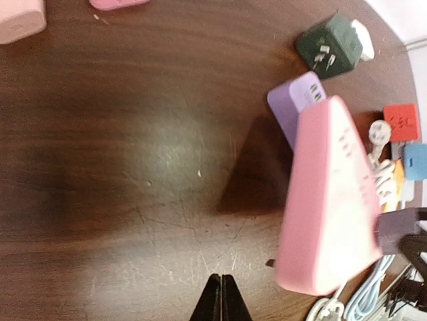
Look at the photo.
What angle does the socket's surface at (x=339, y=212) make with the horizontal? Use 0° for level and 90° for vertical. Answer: 13°
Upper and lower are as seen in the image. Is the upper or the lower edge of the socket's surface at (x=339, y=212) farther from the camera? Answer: upper
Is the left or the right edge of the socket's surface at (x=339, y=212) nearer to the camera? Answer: left
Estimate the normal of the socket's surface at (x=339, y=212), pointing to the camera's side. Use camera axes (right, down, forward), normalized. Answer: [0.49, -0.24, -0.84]
